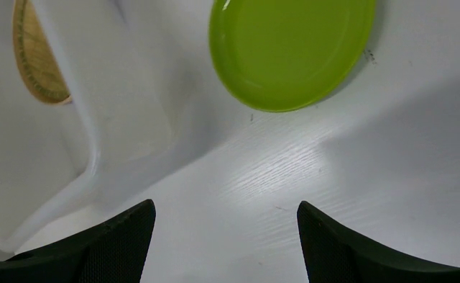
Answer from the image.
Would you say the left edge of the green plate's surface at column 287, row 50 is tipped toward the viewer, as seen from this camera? no
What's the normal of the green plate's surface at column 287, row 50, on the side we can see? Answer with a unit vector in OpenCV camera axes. (-0.54, 0.06, -0.84)
